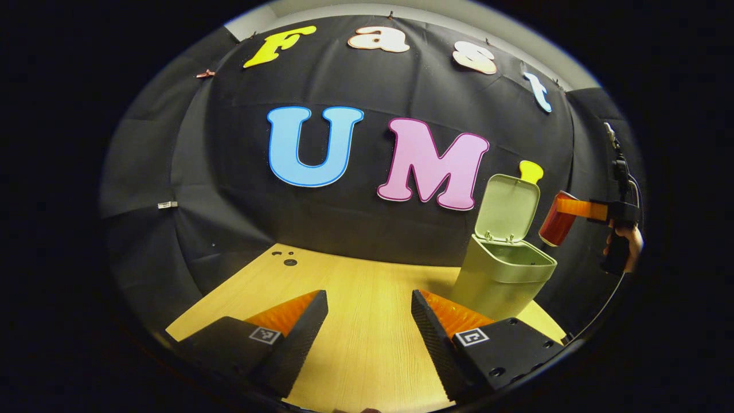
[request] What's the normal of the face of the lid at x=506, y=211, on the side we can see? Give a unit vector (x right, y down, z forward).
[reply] x=-0.18, y=0.20, z=-0.96
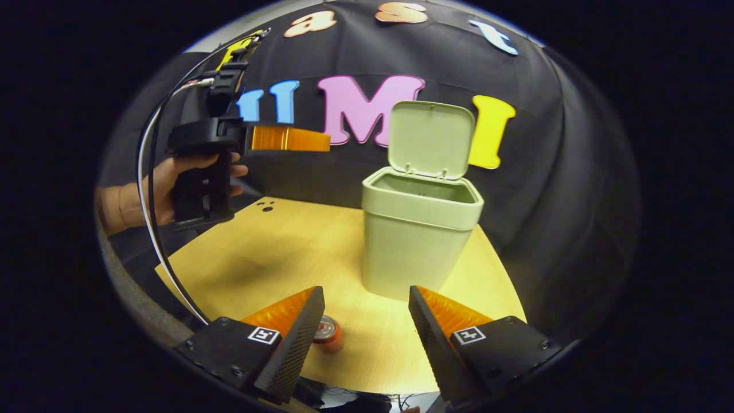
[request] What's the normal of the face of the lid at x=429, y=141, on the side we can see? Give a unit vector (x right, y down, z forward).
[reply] x=-0.38, y=0.46, z=-0.80
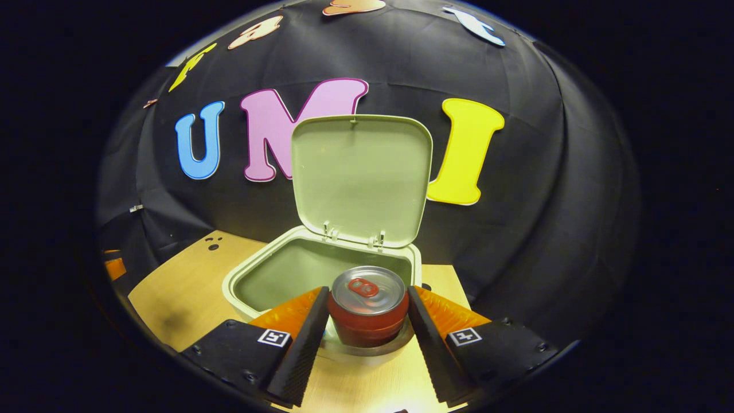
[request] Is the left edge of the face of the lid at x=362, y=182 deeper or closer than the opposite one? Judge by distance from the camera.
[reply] deeper
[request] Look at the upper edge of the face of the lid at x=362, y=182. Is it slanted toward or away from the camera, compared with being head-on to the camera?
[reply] toward the camera
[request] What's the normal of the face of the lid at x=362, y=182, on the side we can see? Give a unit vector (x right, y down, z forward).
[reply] x=-0.30, y=0.38, z=-0.88
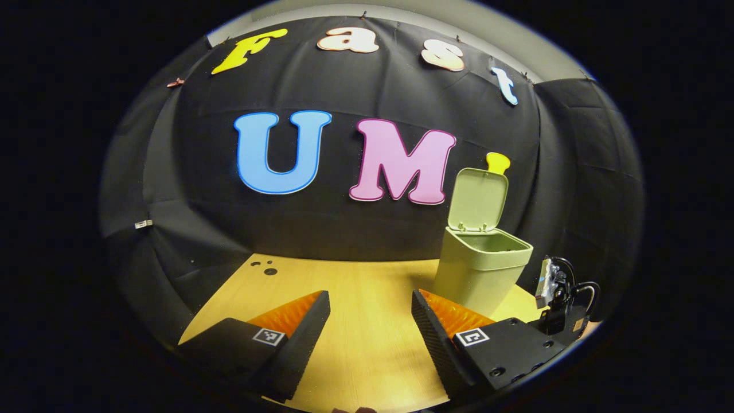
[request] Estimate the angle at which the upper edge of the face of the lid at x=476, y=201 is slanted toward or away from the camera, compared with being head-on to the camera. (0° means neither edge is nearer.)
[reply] 13 deg toward the camera
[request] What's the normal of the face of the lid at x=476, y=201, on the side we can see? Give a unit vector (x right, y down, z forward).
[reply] x=0.02, y=0.21, z=-0.98
